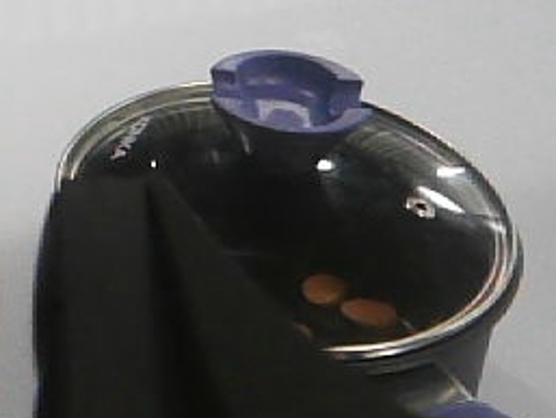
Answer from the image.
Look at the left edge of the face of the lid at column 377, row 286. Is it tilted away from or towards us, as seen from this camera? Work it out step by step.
Normal (right, down, forward): [0.22, -0.75, -0.62]
Result: towards us
